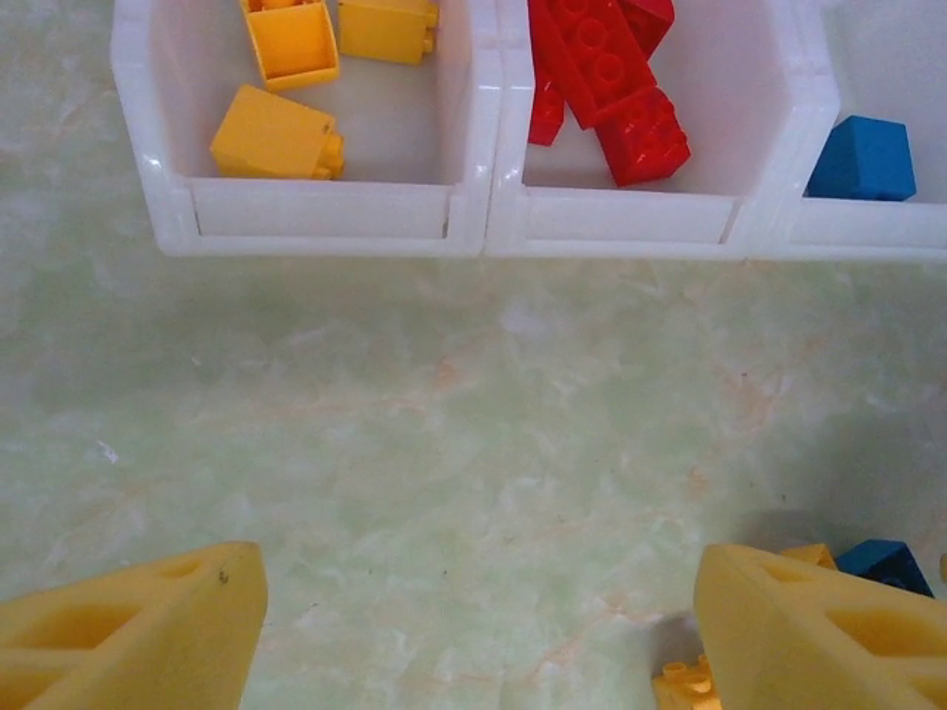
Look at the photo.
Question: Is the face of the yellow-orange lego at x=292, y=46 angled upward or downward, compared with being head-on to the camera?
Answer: Down.

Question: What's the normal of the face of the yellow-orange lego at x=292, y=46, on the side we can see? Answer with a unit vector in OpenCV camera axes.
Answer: x=0.35, y=0.81, z=-0.47

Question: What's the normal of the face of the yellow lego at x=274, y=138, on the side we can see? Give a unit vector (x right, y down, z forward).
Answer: x=0.18, y=-0.21, z=-0.96

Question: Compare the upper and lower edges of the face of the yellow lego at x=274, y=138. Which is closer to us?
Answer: Lower.

